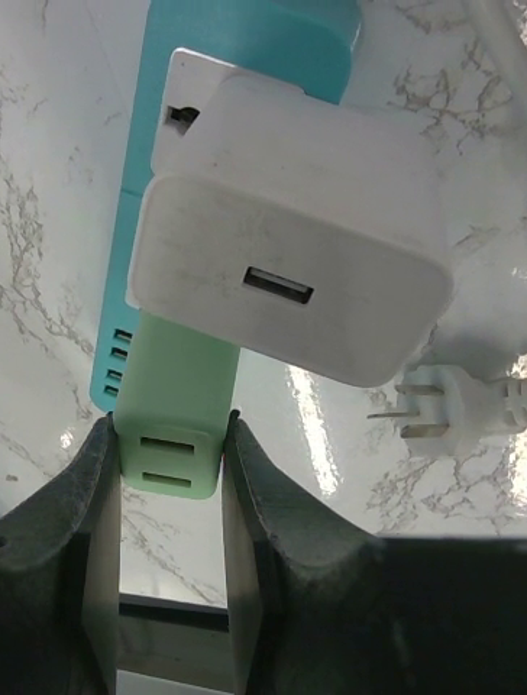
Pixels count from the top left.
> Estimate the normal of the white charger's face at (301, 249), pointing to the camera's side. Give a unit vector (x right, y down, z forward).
(-0.17, 0.63, -0.76)
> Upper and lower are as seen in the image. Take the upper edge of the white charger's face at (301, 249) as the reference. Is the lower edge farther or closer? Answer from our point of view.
Farther
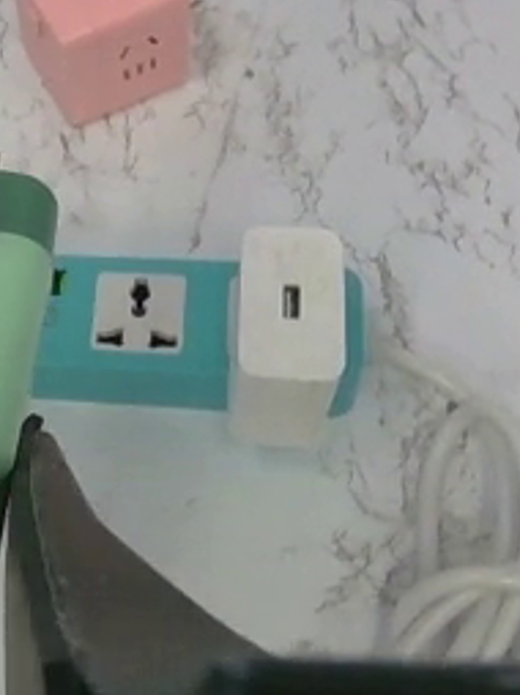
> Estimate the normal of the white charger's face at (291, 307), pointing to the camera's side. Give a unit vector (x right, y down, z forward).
(0.07, -0.44, -0.89)
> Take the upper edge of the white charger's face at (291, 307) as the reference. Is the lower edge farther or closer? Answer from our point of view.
Closer
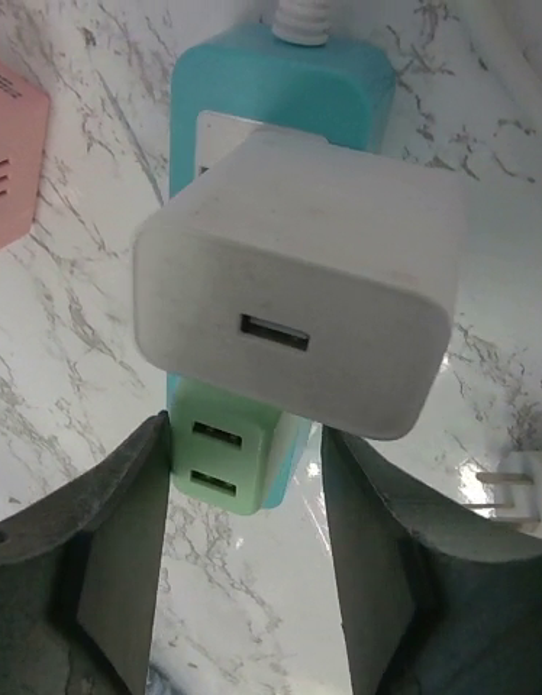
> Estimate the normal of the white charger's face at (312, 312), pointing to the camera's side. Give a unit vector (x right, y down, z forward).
(-0.28, 0.53, -0.80)
